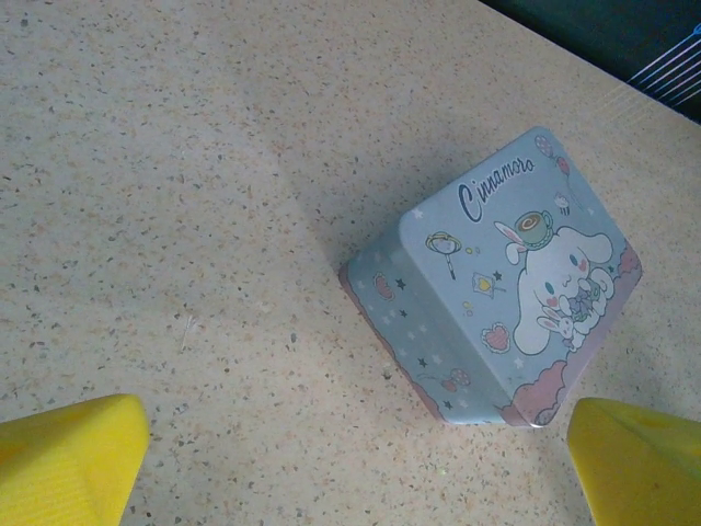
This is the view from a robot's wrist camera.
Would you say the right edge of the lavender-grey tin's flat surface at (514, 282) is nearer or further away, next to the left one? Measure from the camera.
further away
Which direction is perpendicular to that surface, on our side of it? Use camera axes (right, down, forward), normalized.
[0.44, -0.32, -0.84]
